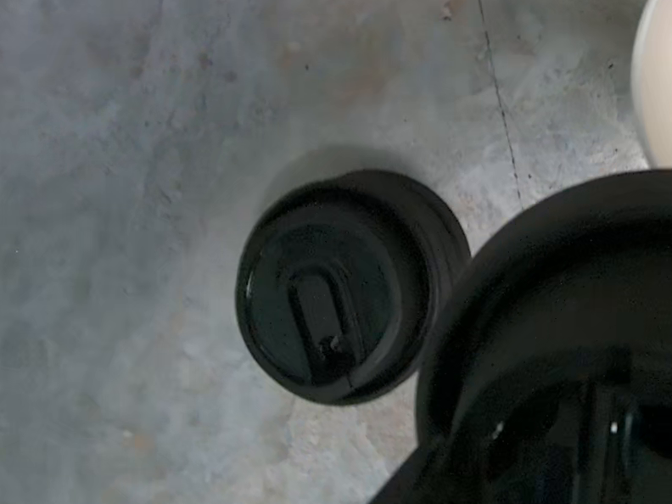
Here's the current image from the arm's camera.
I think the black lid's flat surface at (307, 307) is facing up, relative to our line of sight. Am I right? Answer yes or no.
no
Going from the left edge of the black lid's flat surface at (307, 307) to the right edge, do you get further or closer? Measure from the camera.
closer
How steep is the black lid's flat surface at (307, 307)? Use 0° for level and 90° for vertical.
9 degrees
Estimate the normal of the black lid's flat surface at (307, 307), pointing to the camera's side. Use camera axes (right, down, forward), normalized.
x=-0.56, y=0.16, z=-0.81
